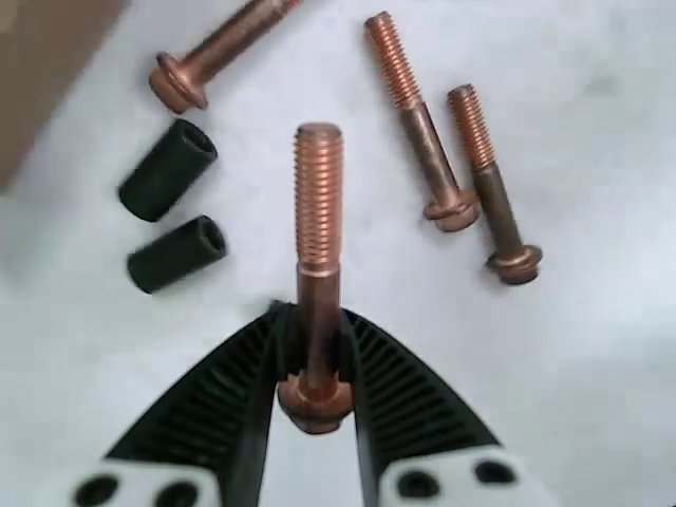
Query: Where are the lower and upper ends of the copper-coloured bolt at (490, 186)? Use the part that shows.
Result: (521, 284) and (459, 86)
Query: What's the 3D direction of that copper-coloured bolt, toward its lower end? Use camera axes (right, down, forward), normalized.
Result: (0.38, 0.88, 0.29)
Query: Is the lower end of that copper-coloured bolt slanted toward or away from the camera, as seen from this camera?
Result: Away.
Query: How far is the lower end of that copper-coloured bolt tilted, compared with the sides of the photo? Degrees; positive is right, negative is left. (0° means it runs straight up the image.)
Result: 17
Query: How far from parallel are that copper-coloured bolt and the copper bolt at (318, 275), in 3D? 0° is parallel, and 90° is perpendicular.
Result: 24 deg.
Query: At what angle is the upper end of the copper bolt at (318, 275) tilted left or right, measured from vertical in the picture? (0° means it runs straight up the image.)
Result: 1 deg right.
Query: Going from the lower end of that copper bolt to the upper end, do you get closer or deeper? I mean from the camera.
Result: Closer.
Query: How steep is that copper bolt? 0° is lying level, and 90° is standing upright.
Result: 1 deg.
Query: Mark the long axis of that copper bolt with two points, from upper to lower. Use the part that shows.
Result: (321, 123) and (316, 433)
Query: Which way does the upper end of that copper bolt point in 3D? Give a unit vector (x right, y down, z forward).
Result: (0.03, -0.92, -0.38)
